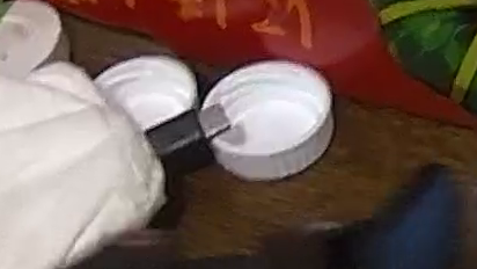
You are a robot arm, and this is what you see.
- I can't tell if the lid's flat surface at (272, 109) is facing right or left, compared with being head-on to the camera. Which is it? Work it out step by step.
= Normal (right, down, forward): x=-0.16, y=-0.63, z=-0.76
Result: Left.
